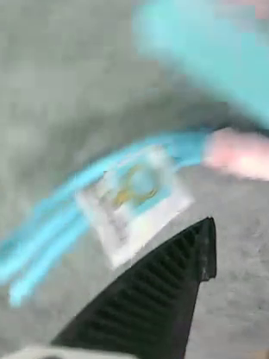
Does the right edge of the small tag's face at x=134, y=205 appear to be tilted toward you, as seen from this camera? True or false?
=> true
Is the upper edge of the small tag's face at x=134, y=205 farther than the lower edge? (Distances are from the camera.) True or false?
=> false
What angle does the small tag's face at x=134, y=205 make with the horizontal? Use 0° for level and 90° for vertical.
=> 0°
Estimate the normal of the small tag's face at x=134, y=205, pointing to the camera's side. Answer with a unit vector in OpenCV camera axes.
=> [-0.21, 0.56, -0.80]
